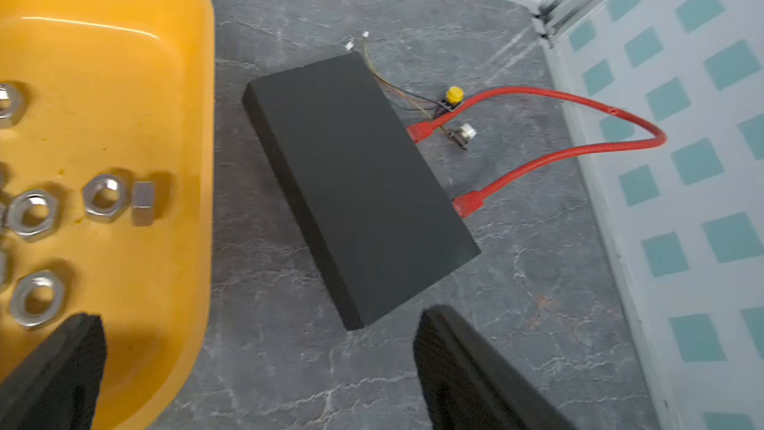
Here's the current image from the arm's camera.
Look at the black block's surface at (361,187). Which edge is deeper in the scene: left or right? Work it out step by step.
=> Normal (right, down, forward): x=0.50, y=-0.32, z=-0.80
Result: the right edge
